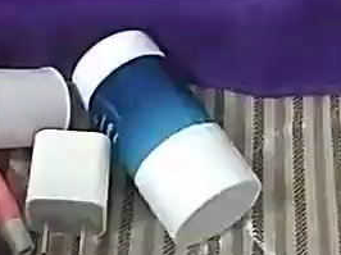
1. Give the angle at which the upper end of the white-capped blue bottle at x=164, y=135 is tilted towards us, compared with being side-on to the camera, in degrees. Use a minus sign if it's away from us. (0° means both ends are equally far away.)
-26
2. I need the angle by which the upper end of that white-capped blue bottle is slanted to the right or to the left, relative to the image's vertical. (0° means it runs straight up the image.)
33 degrees left
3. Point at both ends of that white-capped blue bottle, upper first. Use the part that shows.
x=102, y=39 and x=225, y=230
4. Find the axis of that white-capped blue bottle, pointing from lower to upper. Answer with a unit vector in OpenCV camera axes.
[-0.49, -0.76, 0.43]
